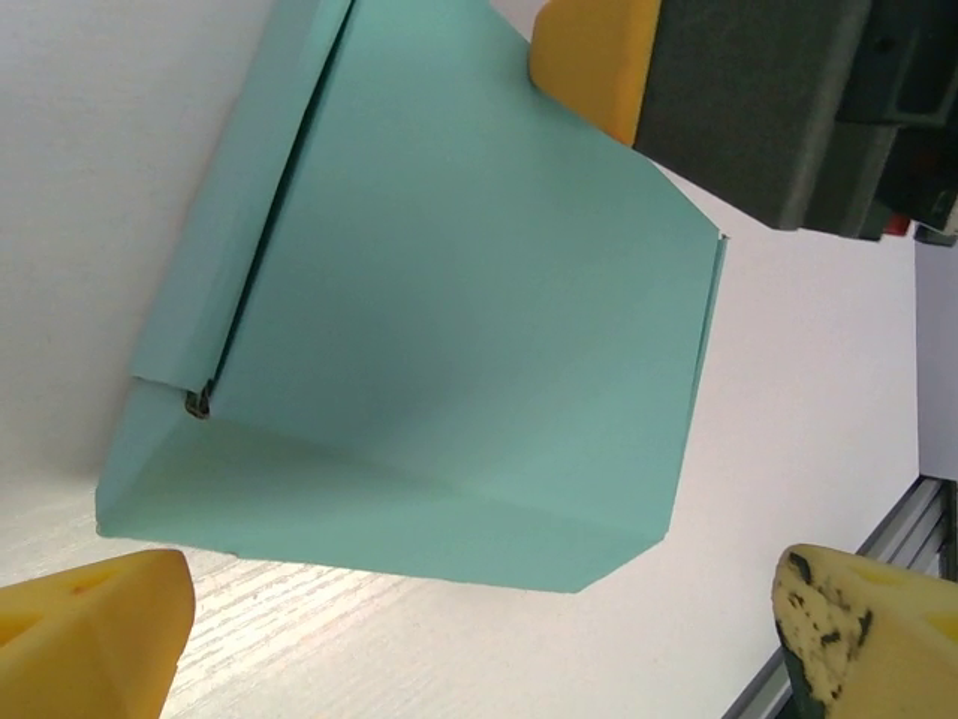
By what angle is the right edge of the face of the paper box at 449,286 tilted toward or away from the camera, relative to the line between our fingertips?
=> 38 degrees away from the camera
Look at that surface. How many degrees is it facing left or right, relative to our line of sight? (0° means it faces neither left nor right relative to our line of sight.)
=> 34 degrees right
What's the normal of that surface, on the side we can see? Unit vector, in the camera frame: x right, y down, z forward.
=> [0.60, 0.04, -0.80]
